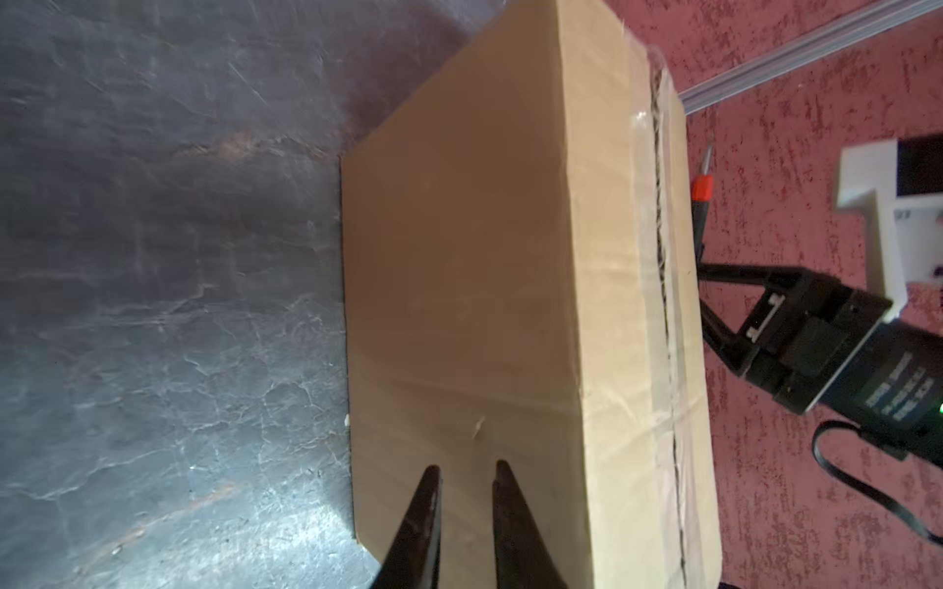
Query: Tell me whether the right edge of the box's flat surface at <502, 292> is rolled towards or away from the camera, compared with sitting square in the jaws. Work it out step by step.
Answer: Normal (right, down, forward): (-0.73, 0.01, -0.68)
Line between the fingertips: (1.00, 0.00, 0.02)
Result: towards
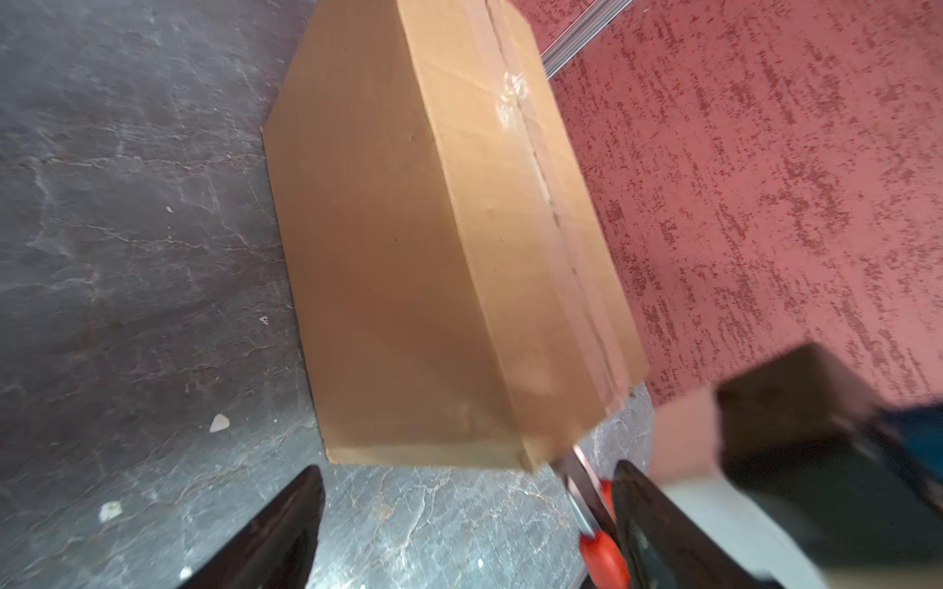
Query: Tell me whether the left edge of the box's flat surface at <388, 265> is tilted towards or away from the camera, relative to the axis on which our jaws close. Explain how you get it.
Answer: Normal (right, down, forward): (-0.67, 0.09, -0.74)
Line between the fingertips: (1.00, 0.00, 0.02)
Result: away
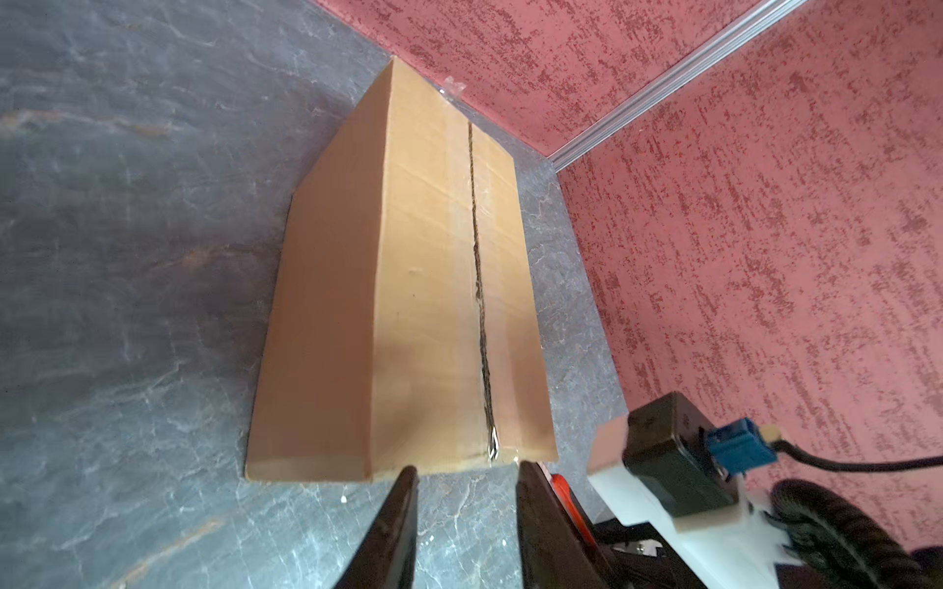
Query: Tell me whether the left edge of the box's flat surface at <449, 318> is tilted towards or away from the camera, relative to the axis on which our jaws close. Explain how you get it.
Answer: Normal (right, down, forward): (0.70, -0.33, -0.63)
Line between the fingertips: (1.00, 0.00, 0.02)
Result: towards
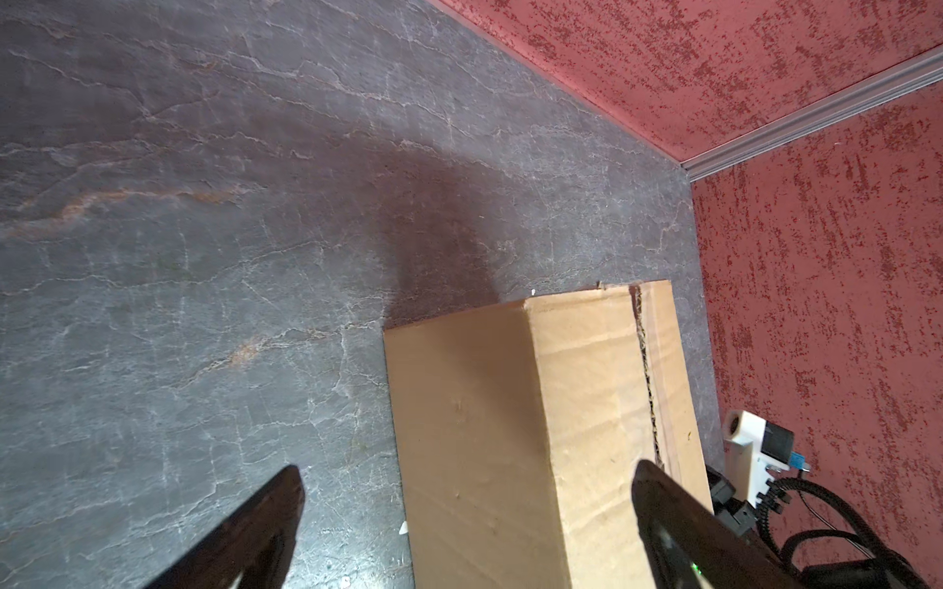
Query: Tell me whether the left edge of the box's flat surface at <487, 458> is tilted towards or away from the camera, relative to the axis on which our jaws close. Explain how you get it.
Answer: Normal (right, down, forward): (-0.79, 0.07, -0.61)
Line between the fingertips: (1.00, 0.00, 0.02)
Result: away
